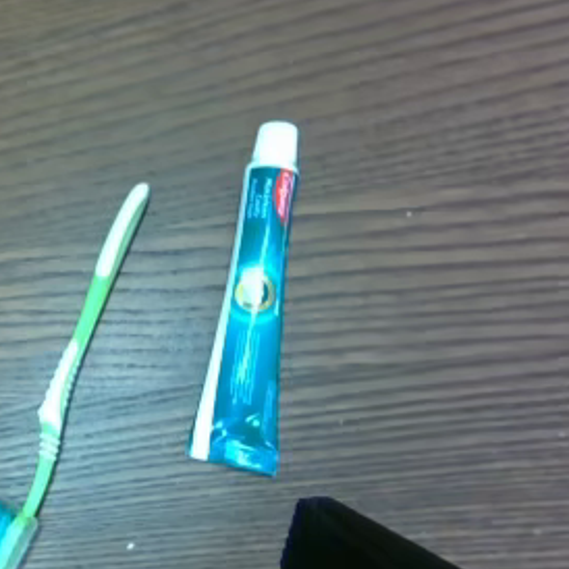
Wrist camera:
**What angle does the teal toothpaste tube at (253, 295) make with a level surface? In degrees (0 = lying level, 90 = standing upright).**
5 degrees.

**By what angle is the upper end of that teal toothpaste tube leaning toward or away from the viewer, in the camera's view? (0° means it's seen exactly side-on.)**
Away from the viewer by 13 degrees.

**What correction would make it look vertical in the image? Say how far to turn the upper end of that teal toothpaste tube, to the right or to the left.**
Turn it to the left by 8 degrees.

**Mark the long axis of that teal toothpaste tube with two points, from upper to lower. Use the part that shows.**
(278, 121) and (228, 466)

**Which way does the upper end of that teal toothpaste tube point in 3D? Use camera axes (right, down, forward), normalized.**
(0.12, -0.96, 0.24)

